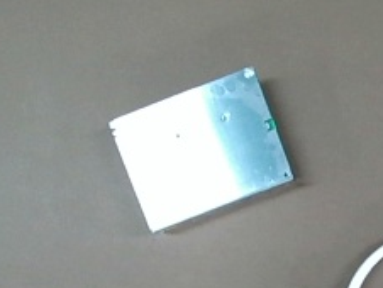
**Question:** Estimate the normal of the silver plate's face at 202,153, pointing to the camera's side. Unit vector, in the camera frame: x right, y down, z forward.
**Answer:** (-0.17, -0.12, -0.98)

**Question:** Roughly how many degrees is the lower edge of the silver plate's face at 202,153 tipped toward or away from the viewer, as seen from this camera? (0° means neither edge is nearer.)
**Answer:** toward the viewer by 6 deg

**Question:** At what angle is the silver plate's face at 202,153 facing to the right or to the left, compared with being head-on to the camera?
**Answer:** to the left by 9 deg

